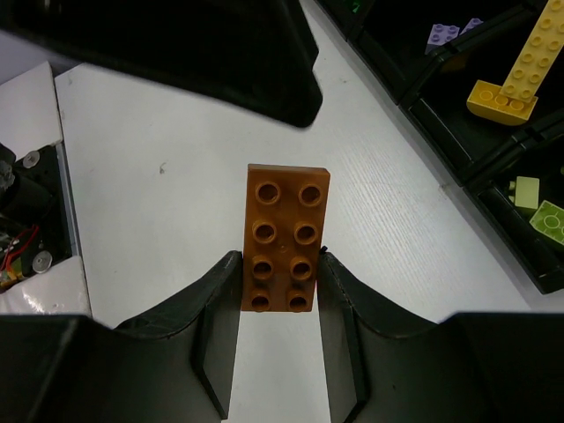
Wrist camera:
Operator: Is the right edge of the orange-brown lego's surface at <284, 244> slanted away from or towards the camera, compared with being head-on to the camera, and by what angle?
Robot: 3 degrees away.
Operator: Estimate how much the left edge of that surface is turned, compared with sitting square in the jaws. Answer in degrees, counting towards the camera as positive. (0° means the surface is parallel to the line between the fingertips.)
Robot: 3
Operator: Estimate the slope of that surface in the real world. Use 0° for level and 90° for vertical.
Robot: 43 degrees.
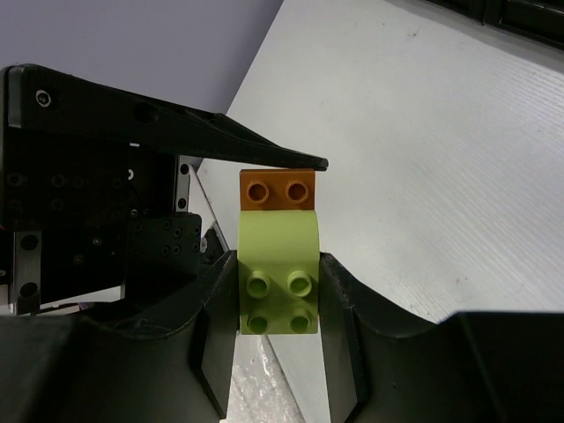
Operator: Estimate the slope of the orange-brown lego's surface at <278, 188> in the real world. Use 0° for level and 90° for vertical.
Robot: 55 degrees.
